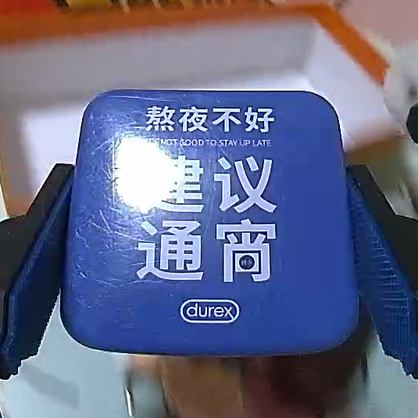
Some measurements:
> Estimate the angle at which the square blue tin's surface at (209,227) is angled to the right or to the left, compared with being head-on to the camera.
right by 5°
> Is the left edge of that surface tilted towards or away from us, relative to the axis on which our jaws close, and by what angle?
towards by 3°
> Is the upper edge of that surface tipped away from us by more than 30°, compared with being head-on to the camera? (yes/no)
no
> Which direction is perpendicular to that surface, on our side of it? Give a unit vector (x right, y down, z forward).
[0.08, -0.32, -0.94]
